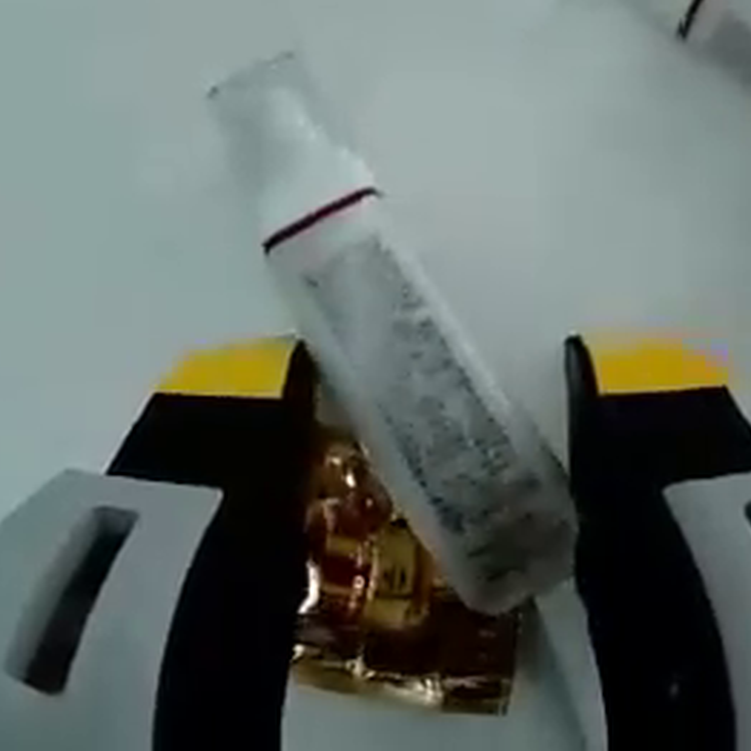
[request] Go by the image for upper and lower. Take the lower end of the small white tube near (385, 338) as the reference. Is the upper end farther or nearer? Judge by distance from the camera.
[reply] Farther
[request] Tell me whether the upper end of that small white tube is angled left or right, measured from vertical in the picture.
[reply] Left
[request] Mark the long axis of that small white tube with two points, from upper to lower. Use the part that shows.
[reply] (245, 69) and (547, 588)
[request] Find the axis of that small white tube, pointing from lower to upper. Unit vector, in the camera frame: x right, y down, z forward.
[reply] [-0.47, -0.87, 0.15]
